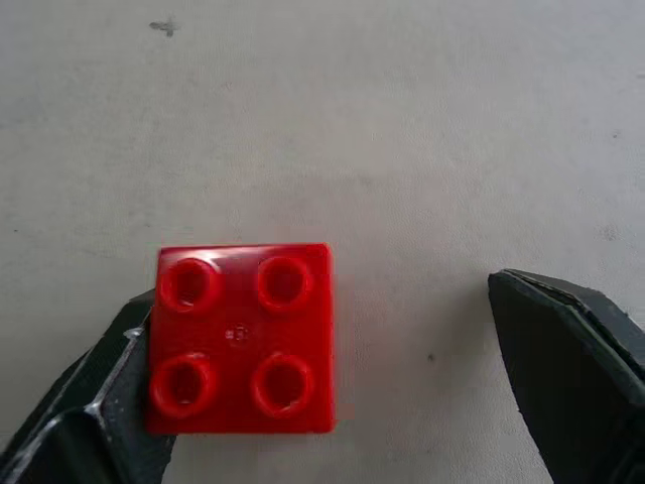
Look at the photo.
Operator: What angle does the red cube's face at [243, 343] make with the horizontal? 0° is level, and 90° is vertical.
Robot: 3 degrees
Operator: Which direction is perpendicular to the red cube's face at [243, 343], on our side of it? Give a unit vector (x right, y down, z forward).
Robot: [0.00, -0.25, -0.97]
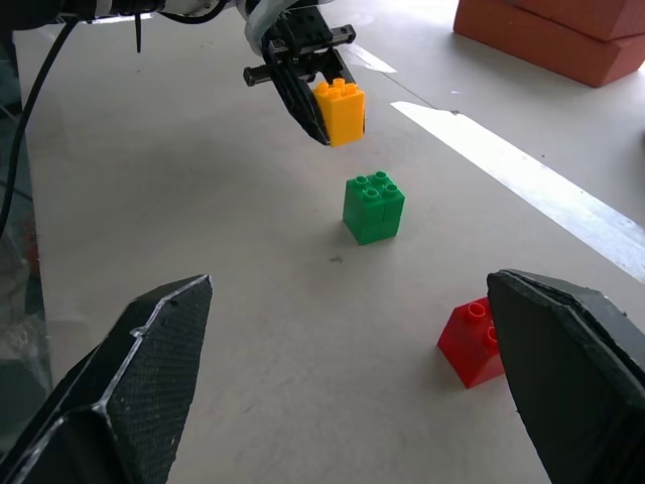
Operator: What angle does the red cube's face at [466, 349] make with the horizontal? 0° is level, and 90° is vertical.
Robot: 86 degrees
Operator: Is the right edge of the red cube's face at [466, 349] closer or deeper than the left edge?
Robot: closer
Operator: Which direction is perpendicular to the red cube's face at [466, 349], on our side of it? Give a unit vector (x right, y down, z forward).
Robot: [-0.91, 0.23, -0.34]
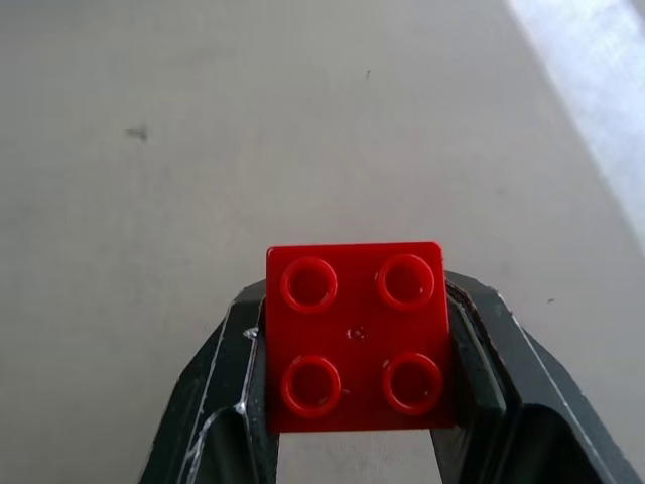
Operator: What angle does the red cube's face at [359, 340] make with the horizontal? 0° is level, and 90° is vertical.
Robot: 14 degrees
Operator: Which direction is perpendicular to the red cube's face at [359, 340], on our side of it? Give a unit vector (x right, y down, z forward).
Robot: [-0.03, -0.14, -0.99]
